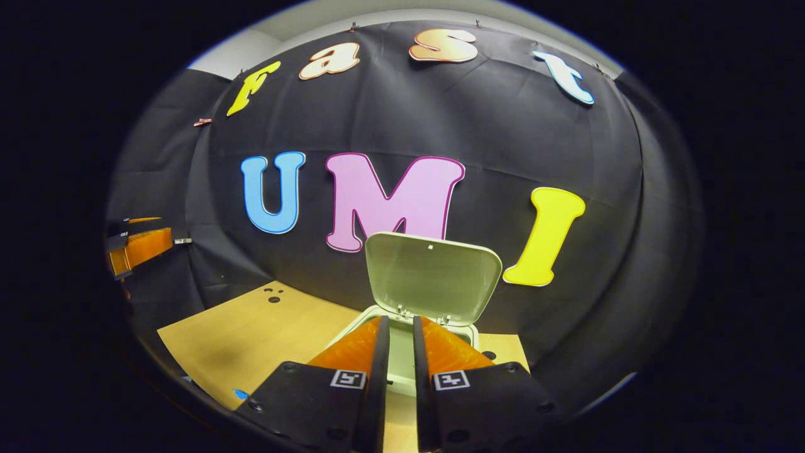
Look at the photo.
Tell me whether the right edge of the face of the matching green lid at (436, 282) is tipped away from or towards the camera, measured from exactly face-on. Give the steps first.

Normal (right, down, forward): (-0.32, 0.44, -0.84)
Result: Towards.

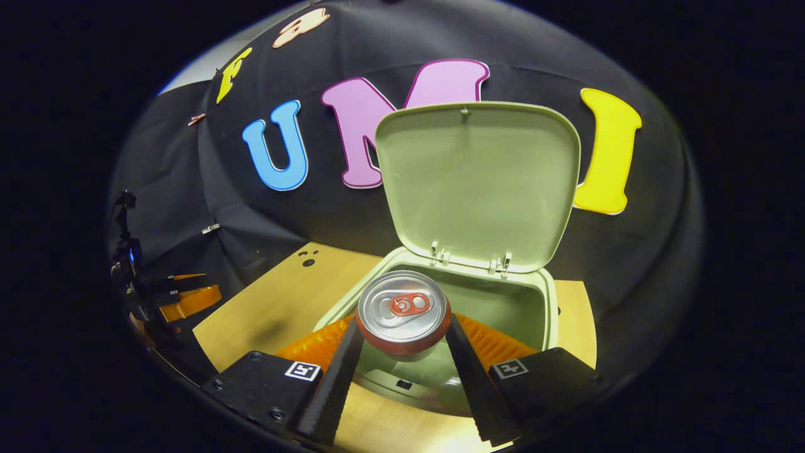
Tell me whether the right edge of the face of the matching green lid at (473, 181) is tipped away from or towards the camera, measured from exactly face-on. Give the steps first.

Normal (right, down, forward): (-0.49, 0.54, -0.69)
Result: Towards.

